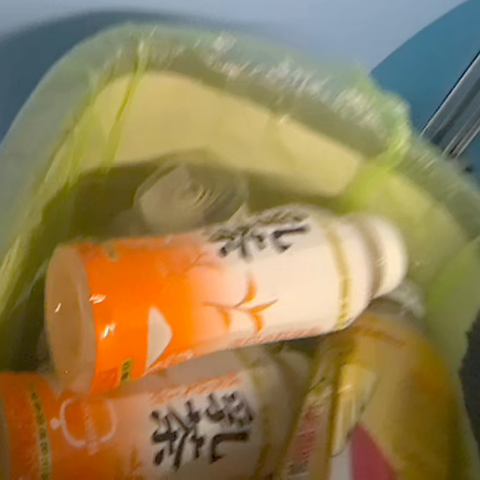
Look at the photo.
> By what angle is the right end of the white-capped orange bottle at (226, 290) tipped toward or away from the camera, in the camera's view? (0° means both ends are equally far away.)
away from the camera by 24 degrees
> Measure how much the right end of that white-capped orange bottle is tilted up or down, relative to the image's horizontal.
up by 14 degrees
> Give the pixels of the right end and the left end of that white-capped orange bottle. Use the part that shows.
(404, 245) and (47, 334)
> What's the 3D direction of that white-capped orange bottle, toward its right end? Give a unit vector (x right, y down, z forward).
x=0.89, y=-0.19, z=0.41
